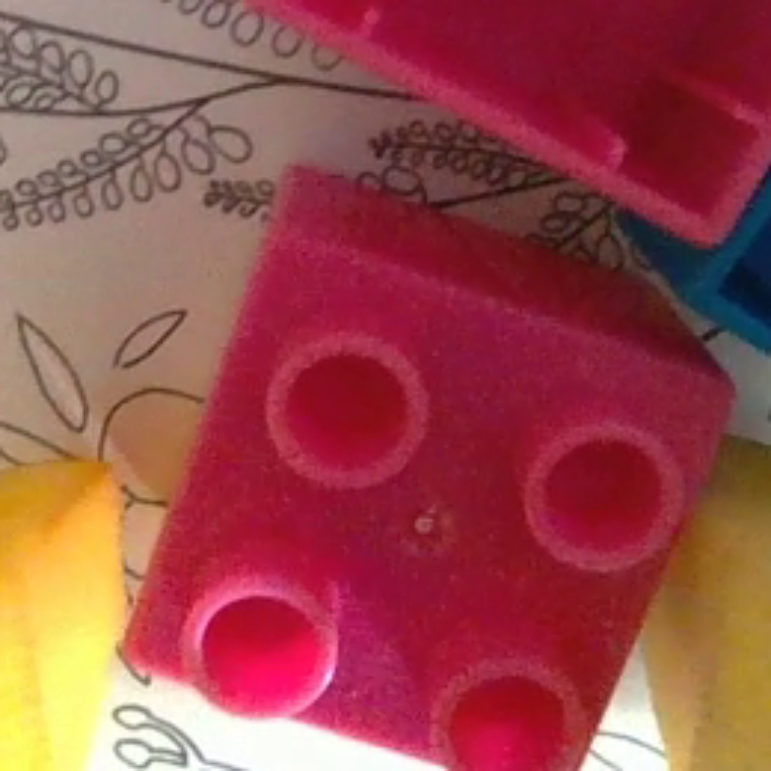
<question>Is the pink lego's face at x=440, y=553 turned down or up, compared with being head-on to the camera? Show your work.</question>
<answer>Normal (right, down, forward): [0.00, 0.39, -0.92]
Result: down</answer>
